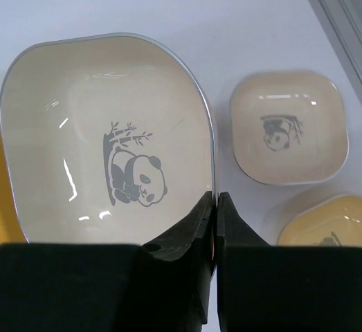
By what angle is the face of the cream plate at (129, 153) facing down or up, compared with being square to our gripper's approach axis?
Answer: up by 41°
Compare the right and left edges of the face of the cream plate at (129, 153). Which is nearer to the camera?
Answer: right
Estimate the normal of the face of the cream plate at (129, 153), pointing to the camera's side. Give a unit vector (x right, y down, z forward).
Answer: (-0.40, 0.15, -0.91)
